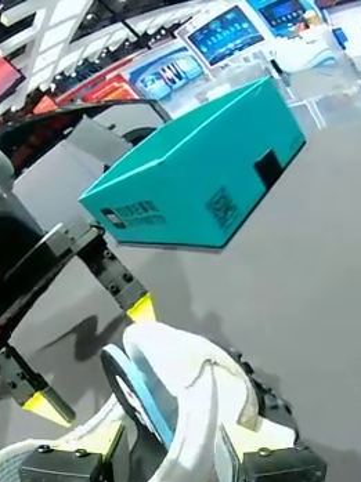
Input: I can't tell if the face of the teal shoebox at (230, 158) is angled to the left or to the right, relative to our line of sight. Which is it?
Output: right
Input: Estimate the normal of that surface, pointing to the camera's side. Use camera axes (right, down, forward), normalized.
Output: (0.57, 0.03, -0.82)
